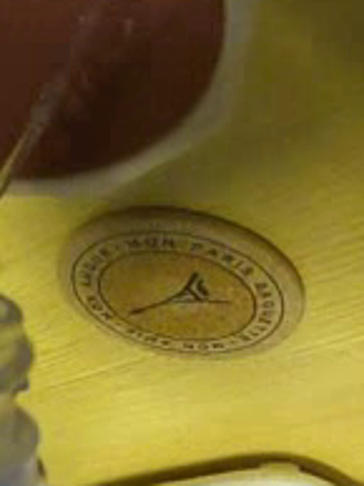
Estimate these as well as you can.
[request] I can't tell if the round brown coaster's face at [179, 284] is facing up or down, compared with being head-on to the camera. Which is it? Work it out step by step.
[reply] Normal (right, down, forward): (-0.21, 0.75, -0.63)
Result: down
